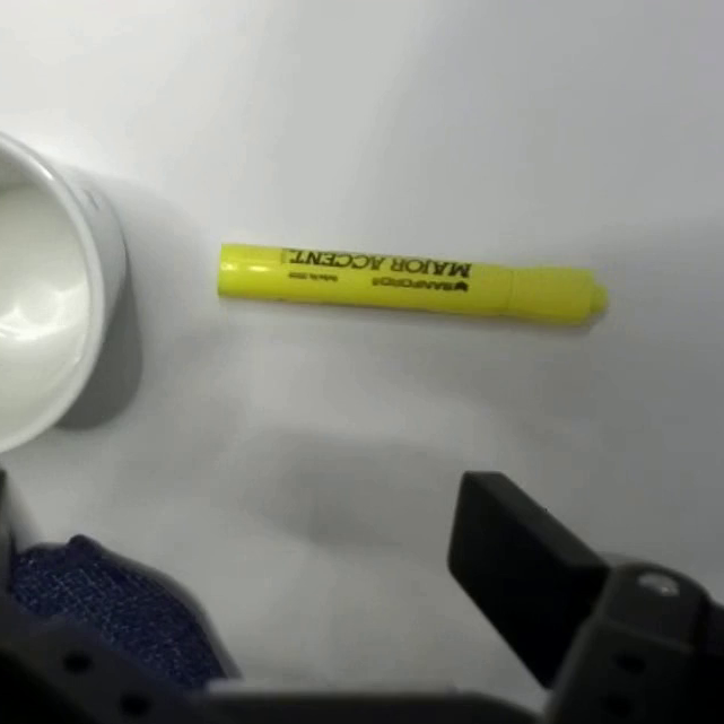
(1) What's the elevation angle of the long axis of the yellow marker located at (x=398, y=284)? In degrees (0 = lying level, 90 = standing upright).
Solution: 1°
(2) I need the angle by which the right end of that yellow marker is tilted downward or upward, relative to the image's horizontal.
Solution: Down by 5°
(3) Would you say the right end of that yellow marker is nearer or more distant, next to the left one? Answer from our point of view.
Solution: More distant
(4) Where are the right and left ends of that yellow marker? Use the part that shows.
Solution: (x=606, y=301) and (x=218, y=269)
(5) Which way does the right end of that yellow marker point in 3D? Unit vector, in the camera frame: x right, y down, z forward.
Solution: (0.98, 0.11, 0.15)
